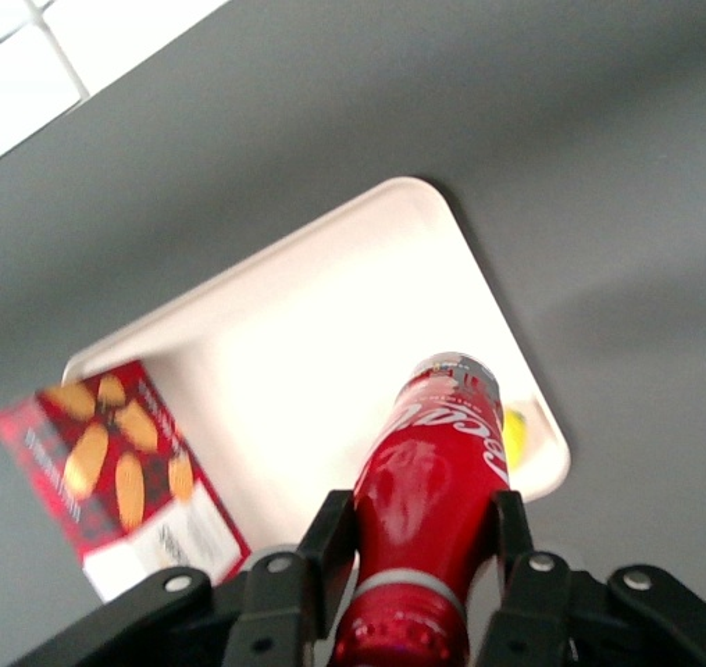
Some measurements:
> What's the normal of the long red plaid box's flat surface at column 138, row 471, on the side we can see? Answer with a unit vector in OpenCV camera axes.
(0.84, -0.41, -0.36)
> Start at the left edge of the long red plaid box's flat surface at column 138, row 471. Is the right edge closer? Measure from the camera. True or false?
False.
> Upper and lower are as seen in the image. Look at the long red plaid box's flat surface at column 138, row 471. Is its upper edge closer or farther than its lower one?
Farther.
